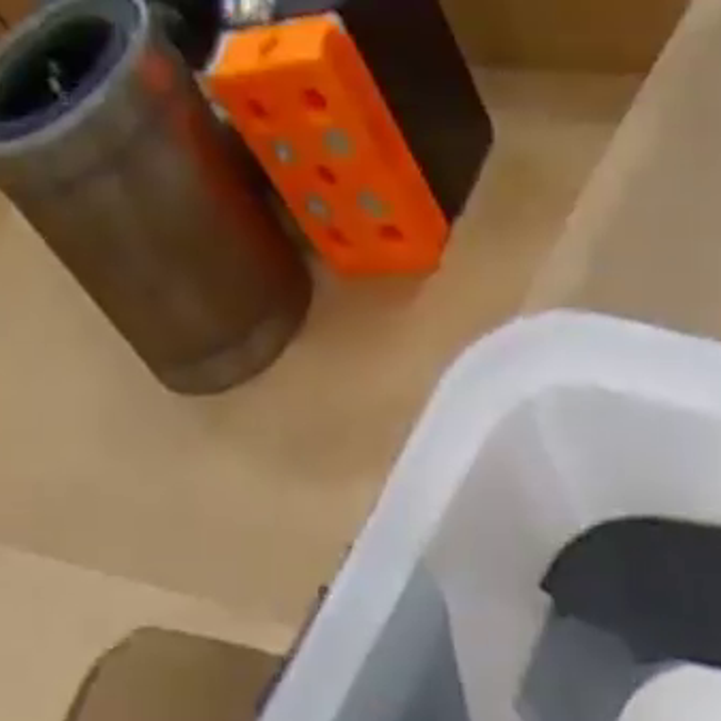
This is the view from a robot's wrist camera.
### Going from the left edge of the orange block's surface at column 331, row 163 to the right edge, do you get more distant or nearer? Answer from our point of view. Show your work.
Normal (right, down, forward): [-0.24, 0.72, -0.65]
Result: nearer

